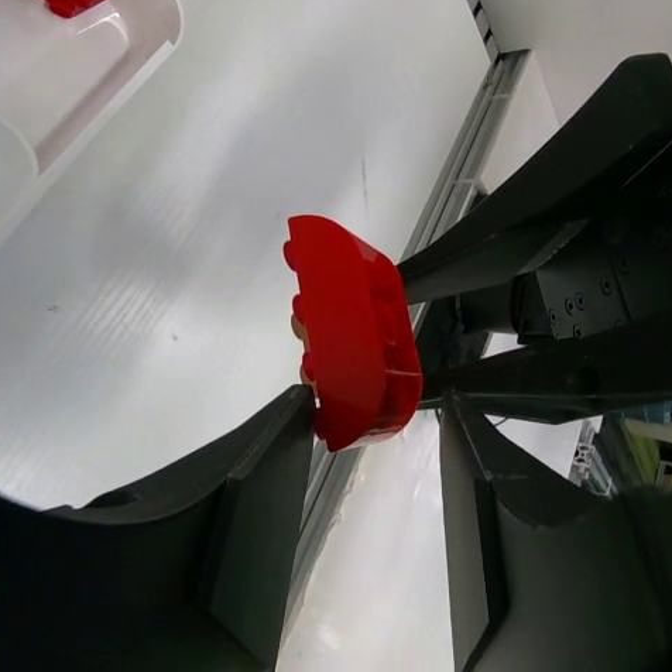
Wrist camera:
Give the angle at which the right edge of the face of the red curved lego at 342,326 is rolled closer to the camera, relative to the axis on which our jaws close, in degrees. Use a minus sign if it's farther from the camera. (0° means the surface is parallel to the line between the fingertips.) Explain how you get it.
Normal (right, down, forward): x=-0.34, y=-0.12, z=-0.93
Line between the fingertips: x=0.99, y=0.01, z=-0.11
Result: 14

